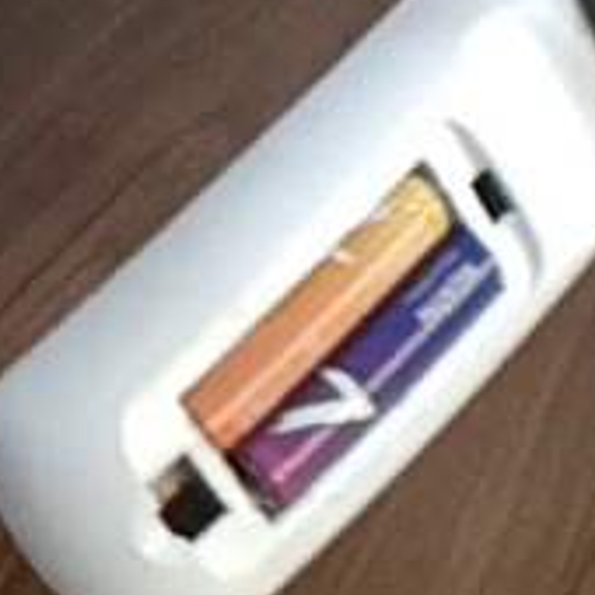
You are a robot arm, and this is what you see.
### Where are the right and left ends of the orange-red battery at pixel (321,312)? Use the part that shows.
(439,191) and (200,429)

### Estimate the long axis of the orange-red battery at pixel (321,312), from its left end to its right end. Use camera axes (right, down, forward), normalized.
(0.69, -0.65, 0.31)

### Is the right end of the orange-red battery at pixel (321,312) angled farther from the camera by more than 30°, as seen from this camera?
No

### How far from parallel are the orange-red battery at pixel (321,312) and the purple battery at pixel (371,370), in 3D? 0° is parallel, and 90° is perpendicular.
1°

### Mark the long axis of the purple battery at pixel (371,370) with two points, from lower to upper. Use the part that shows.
(253,485) and (485,250)

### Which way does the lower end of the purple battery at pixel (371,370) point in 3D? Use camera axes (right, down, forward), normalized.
(-0.70, 0.65, -0.30)

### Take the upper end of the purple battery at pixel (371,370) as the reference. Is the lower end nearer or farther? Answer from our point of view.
Nearer

